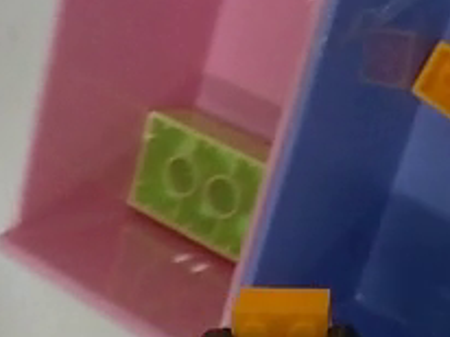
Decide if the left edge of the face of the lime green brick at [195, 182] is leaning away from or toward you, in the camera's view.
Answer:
Away
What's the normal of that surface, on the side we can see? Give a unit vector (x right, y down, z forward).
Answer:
(-0.54, 0.08, -0.84)
